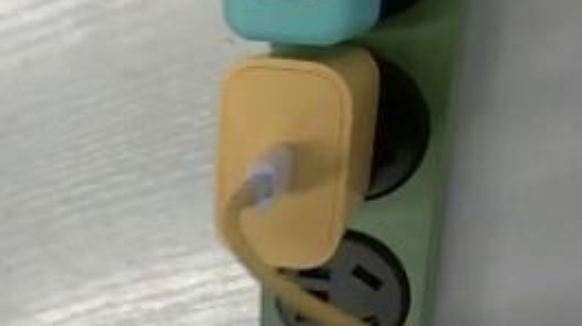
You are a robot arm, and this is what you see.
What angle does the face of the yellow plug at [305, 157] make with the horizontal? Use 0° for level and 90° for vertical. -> 2 degrees
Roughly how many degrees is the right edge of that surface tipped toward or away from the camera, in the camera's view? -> 11 degrees toward the camera
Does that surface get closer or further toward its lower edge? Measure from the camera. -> further
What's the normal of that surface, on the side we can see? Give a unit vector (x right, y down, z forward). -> [-0.21, 0.24, -0.95]
